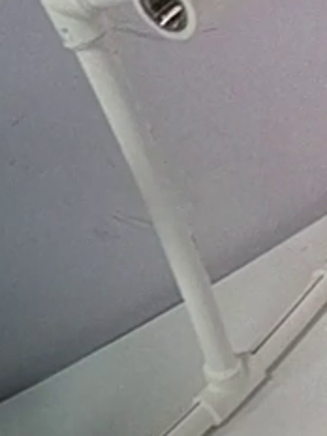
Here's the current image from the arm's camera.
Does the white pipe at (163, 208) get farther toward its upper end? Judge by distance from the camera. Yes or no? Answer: No.
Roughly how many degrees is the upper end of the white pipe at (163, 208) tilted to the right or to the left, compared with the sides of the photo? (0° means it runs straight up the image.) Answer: To the left by 22°.
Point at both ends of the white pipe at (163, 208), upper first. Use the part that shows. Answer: (89, 45) and (226, 377)
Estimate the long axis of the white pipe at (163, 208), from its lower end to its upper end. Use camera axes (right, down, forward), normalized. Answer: x=-0.33, y=-0.80, z=-0.51
